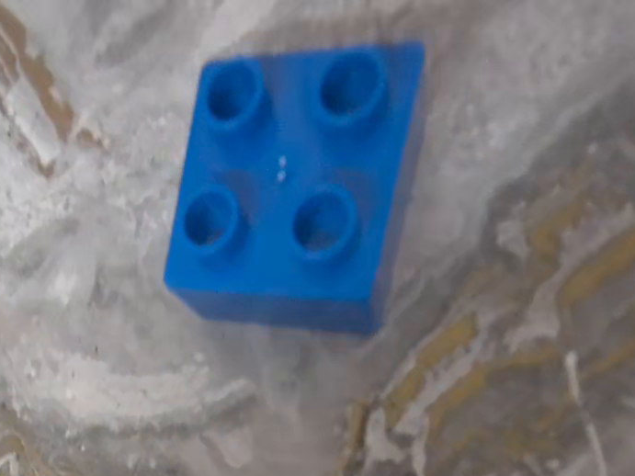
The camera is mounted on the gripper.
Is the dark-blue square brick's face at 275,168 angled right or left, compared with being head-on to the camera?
Left.
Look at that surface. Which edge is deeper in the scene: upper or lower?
Upper.
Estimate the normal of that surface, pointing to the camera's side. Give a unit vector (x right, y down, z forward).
x=-0.18, y=-0.33, z=-0.92
